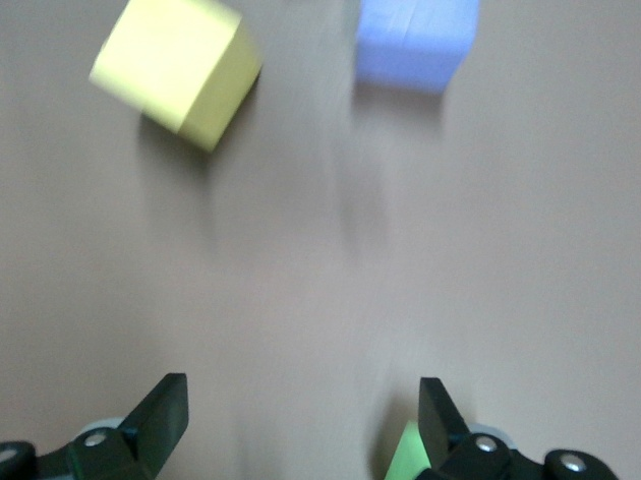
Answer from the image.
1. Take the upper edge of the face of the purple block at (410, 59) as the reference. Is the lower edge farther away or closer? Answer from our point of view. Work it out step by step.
Normal (right, down, forward): (-0.14, 0.99, 0.02)
Result: Farther away
